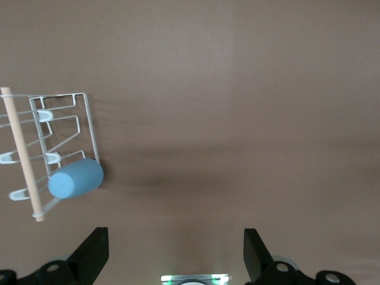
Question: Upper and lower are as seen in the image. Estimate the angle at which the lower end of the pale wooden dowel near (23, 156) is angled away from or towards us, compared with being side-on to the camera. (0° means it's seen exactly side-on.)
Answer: 7 deg away from us

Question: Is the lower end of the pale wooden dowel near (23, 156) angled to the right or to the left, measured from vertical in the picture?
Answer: to the right

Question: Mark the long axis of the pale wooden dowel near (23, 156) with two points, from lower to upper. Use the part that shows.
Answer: (41, 221) and (5, 87)

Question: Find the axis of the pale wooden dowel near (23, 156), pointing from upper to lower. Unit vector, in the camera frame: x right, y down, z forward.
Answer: x=0.12, y=0.98, z=0.18

